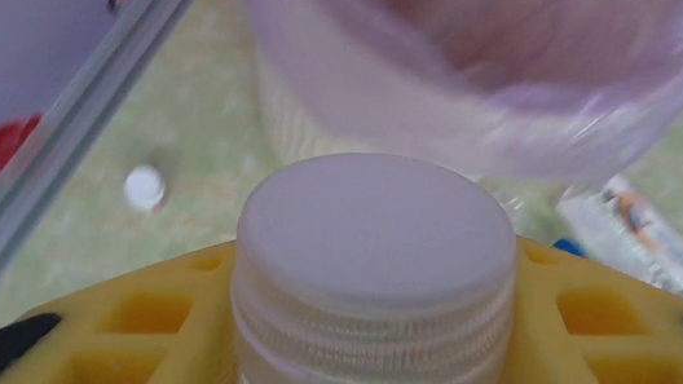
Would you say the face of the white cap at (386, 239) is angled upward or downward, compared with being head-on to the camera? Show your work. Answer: Normal (right, down, forward): x=0.03, y=-0.82, z=-0.57
Result: upward
